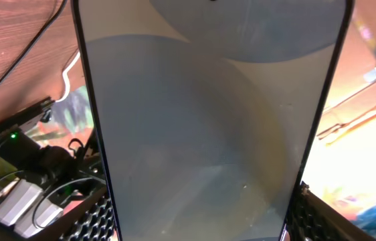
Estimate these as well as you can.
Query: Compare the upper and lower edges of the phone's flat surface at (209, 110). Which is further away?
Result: Lower
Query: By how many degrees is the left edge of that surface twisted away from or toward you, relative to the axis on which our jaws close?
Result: 0°
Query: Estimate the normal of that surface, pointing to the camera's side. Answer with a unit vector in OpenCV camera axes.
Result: [-0.03, 0.41, -0.91]
